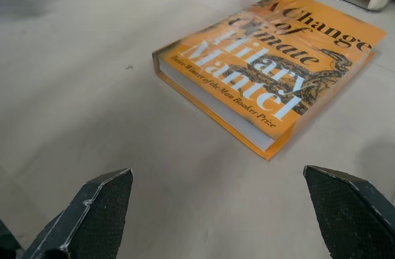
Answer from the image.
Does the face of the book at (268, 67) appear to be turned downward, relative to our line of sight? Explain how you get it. Normal (right, down, forward): x=0.03, y=-0.60, z=-0.80
Result: no
